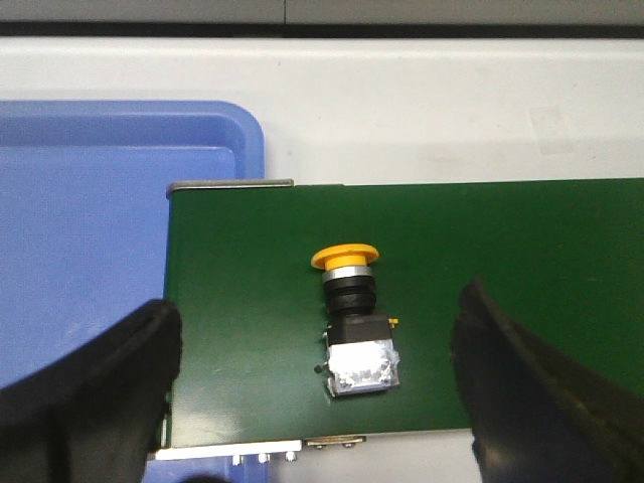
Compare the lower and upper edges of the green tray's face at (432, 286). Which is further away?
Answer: The upper edge
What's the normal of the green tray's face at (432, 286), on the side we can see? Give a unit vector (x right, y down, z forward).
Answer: x=0.06, y=-0.35, z=-0.93
